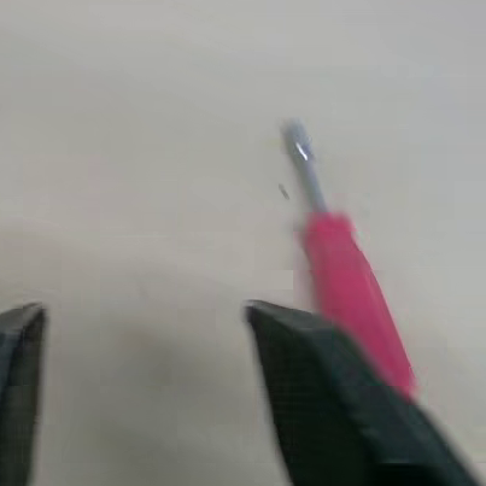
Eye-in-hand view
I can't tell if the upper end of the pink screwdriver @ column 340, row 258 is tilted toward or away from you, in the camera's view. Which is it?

away from me

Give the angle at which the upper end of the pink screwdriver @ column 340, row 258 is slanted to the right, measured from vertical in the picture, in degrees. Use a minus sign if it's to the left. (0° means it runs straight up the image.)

-24

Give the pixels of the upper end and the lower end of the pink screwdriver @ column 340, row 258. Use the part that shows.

column 280, row 126 and column 402, row 399

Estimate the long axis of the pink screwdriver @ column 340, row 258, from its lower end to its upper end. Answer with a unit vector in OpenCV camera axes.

x=-0.12, y=-0.58, z=0.81

